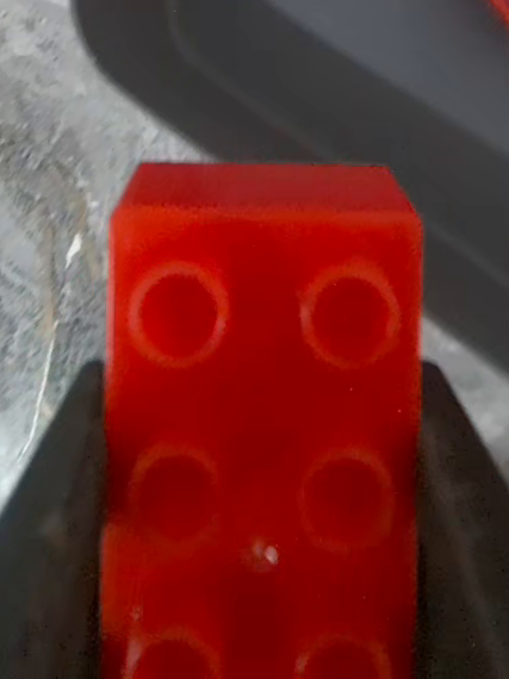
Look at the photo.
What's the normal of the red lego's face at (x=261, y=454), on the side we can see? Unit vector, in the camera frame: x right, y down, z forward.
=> [-0.03, 0.28, -0.96]
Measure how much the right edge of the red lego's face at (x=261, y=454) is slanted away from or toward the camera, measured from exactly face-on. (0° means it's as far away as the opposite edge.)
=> Toward by 1 degree.
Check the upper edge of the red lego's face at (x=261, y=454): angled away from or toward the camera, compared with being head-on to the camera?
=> Toward.
